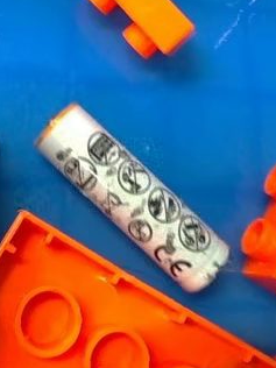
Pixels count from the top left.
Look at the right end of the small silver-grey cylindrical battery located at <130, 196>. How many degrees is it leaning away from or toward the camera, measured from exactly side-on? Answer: Away from the camera by 7°
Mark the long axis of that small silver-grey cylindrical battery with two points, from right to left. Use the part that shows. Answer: <218, 274> and <48, 123>
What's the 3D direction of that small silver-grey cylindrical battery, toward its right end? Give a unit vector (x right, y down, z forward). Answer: x=0.74, y=0.66, z=0.11
